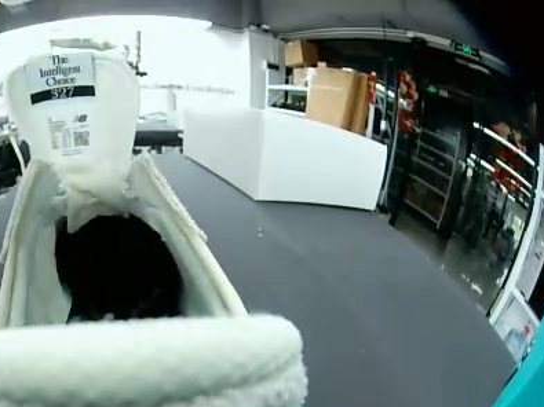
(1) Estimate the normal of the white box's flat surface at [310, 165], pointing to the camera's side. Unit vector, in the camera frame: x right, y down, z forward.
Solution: (0.51, 0.37, -0.78)
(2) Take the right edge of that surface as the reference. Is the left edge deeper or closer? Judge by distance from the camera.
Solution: Closer
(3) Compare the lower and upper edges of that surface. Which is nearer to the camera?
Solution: Upper
